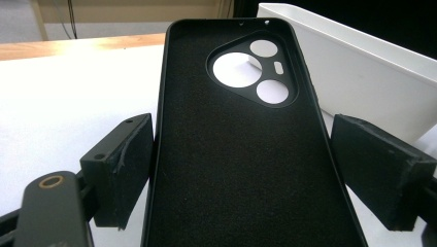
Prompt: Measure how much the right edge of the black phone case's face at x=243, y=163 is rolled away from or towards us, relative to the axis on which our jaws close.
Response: 0 deg

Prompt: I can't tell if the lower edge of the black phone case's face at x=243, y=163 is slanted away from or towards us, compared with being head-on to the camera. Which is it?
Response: towards

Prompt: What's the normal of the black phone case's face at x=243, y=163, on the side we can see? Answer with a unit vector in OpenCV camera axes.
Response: (0.00, -0.46, -0.89)

